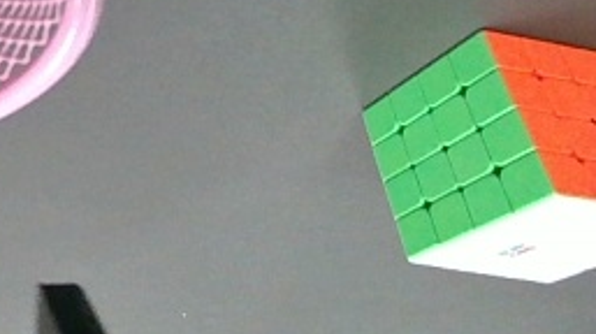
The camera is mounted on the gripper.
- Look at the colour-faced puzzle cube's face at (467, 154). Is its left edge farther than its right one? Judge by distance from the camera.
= Yes.
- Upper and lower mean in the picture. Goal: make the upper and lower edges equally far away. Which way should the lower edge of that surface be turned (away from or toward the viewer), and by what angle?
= Turn it 9° away from the viewer.
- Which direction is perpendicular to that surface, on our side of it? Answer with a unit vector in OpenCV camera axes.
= x=-0.79, y=-0.11, z=-0.61
